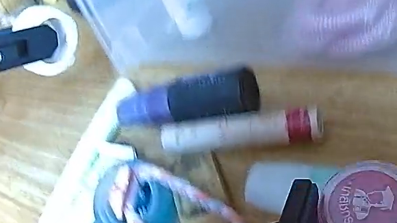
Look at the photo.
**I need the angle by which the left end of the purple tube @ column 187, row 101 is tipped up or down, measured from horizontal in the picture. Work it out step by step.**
Ends: left column 116, row 114; right column 258, row 87
Result: 11° down

